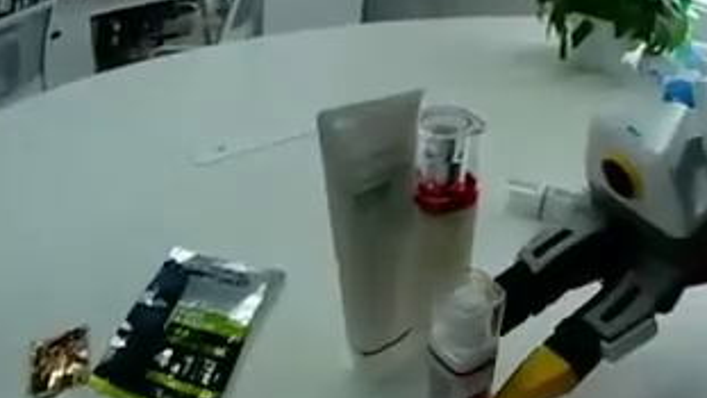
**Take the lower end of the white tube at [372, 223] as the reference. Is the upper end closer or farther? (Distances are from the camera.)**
closer

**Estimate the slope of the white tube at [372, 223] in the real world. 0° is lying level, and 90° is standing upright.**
87 deg

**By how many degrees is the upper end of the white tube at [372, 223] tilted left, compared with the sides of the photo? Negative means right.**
2

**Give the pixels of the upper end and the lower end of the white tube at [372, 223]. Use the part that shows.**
[371, 91] and [382, 354]

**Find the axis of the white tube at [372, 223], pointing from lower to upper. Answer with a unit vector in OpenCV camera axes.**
(-0.05, -0.87, -0.48)

